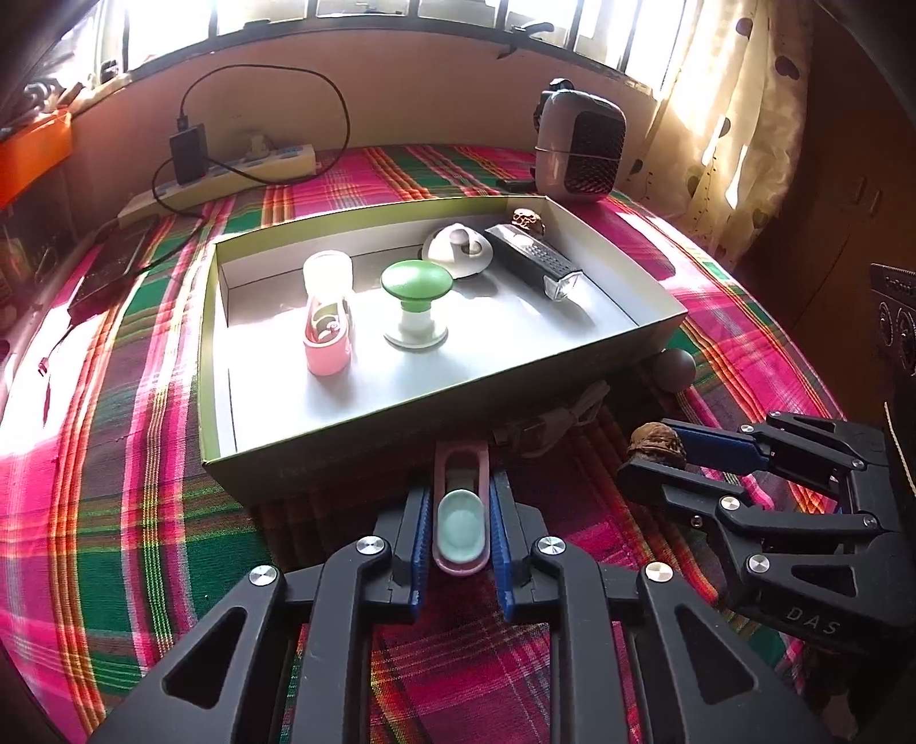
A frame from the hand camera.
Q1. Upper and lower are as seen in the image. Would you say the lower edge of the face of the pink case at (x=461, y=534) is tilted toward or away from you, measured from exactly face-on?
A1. Toward

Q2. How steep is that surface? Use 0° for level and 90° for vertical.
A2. 7°

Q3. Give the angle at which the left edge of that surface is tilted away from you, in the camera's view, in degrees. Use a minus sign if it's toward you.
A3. -2

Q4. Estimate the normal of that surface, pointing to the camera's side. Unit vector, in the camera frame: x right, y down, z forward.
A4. x=0.03, y=-0.61, z=-0.79

